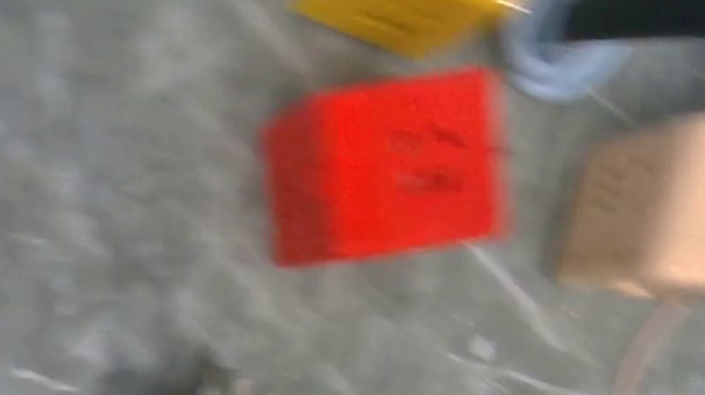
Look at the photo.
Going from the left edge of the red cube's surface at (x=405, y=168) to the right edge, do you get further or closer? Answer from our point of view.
Further.
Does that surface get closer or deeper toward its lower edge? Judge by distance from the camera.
Closer.
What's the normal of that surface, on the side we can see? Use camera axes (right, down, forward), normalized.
x=0.42, y=-0.10, z=-0.90
